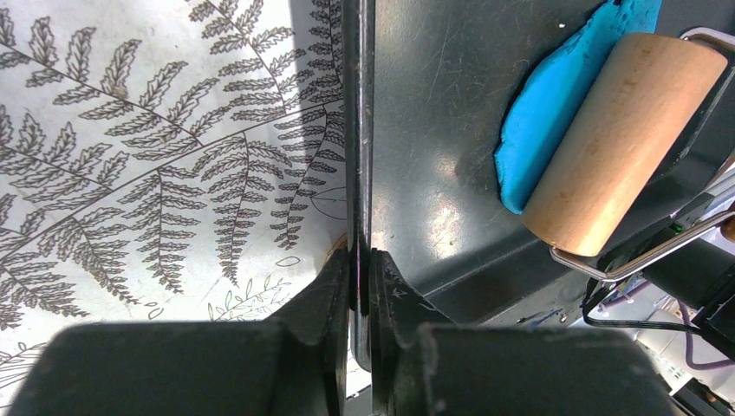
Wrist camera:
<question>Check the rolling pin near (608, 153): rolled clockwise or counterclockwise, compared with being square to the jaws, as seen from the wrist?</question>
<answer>CW</answer>
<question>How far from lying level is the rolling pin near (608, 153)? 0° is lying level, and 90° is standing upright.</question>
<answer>2°</answer>
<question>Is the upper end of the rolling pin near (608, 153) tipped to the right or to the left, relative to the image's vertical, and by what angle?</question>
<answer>Right by 31°</answer>
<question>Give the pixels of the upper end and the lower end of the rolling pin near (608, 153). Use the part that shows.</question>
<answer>(677, 38) and (553, 246)</answer>
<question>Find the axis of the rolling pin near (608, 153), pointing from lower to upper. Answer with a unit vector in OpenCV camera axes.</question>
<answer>(0.31, -0.87, -0.38)</answer>
